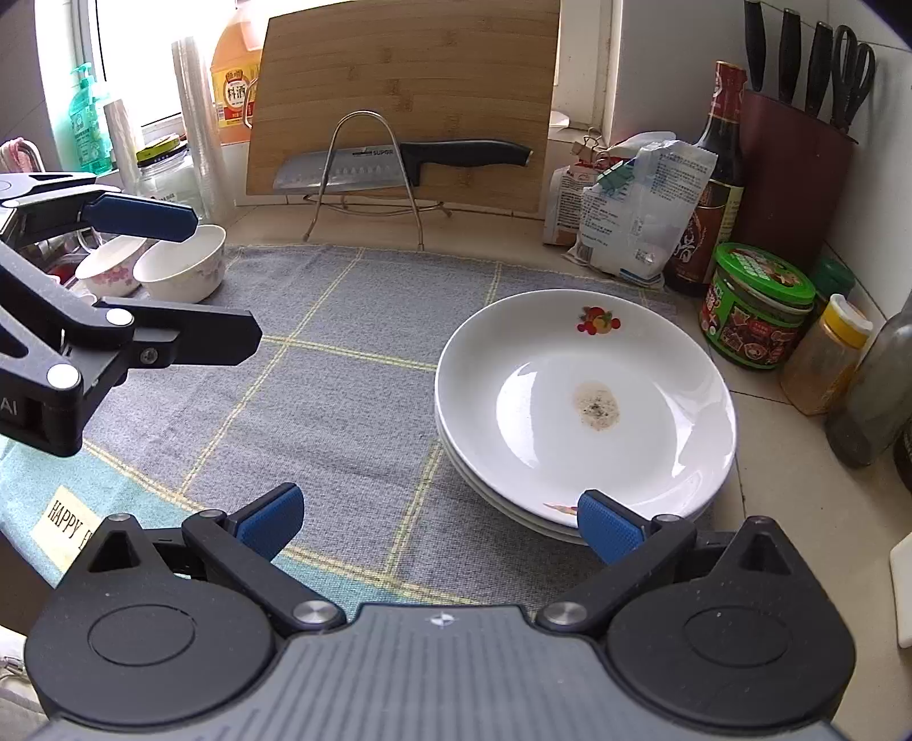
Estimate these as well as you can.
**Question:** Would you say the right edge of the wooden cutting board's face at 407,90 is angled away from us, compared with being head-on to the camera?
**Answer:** No

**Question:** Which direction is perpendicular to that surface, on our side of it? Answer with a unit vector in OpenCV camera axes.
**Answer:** x=-0.22, y=0.34, z=-0.91

